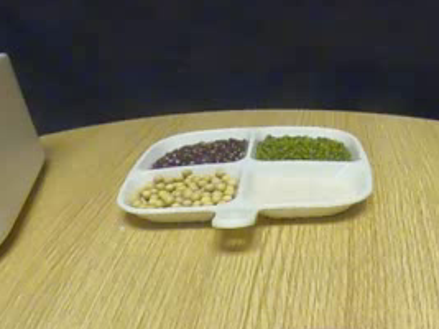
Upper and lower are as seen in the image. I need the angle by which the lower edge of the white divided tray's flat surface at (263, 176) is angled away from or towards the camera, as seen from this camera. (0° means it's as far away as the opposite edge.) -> towards by 65°
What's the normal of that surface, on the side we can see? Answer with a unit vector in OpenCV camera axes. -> x=-0.12, y=-0.91, z=-0.39
